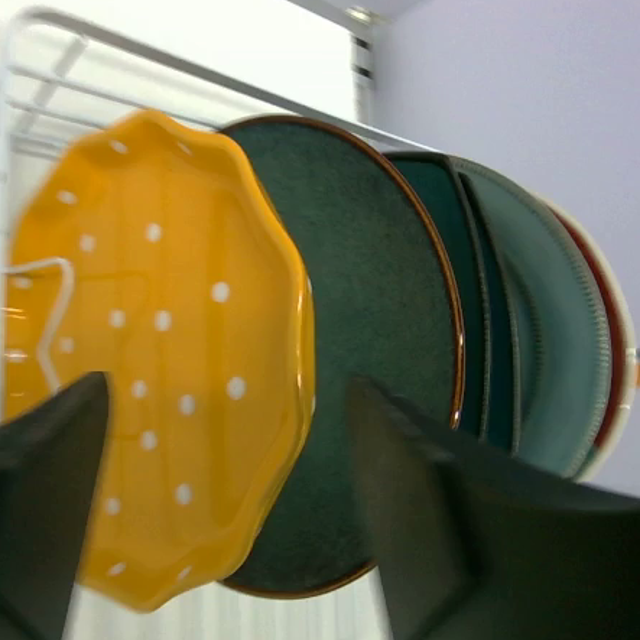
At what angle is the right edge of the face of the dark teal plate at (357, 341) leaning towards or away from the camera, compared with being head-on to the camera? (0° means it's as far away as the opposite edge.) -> 19 deg towards
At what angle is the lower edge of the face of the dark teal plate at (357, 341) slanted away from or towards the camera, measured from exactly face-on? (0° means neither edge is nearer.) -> 5 deg towards
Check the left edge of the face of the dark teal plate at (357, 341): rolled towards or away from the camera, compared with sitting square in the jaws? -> Away
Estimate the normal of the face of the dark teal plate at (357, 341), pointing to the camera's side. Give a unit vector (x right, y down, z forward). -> [-0.39, -0.12, -0.91]
